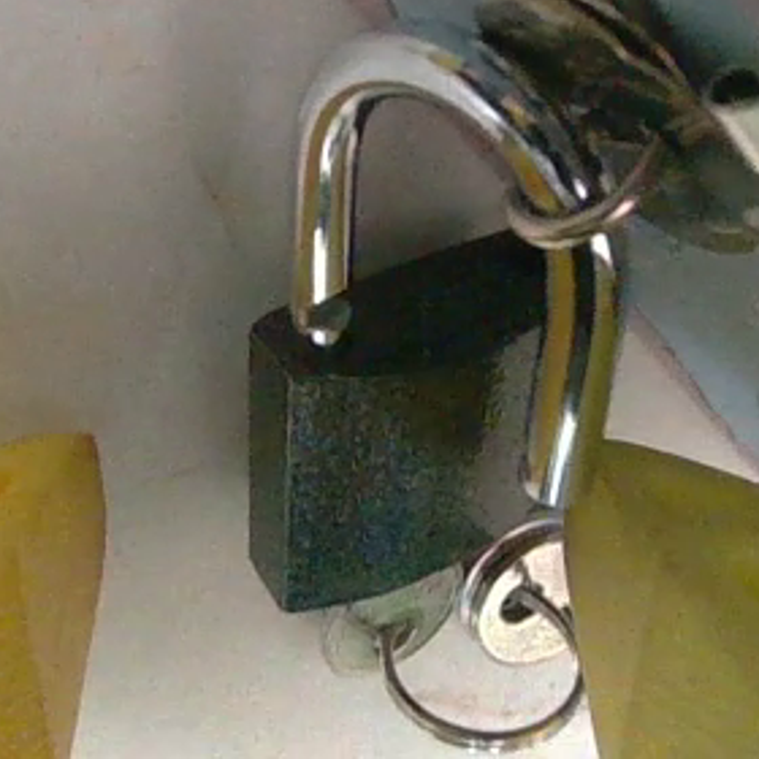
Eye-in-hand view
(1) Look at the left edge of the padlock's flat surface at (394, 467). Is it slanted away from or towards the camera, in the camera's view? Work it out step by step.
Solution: Normal (right, down, forward): (0.36, 0.62, -0.69)
Result: towards
